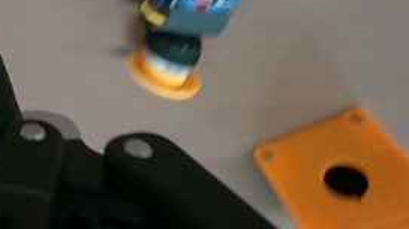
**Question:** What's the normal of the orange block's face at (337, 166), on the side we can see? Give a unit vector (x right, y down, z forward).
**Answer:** x=-0.29, y=-0.55, z=-0.78

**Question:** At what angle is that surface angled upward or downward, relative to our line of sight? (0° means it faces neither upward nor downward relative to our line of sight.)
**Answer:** 31° up

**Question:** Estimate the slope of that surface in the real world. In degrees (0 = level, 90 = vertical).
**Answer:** 88°

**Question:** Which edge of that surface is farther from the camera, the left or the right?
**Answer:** left

